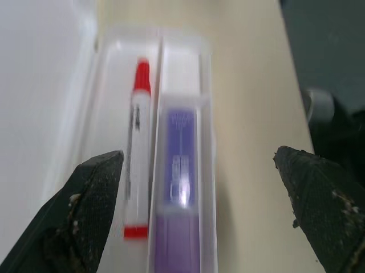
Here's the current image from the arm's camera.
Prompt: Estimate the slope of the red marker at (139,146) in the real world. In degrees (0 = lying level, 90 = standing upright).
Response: 3 degrees

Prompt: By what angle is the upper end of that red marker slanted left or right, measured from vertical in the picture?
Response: right by 3 degrees

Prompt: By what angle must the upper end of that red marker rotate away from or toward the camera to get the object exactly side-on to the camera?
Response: turn it toward the camera by 19 degrees

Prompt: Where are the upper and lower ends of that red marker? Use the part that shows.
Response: (143,57) and (134,239)

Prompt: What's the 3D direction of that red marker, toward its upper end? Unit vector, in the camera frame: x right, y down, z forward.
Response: x=-0.01, y=-0.95, z=0.32

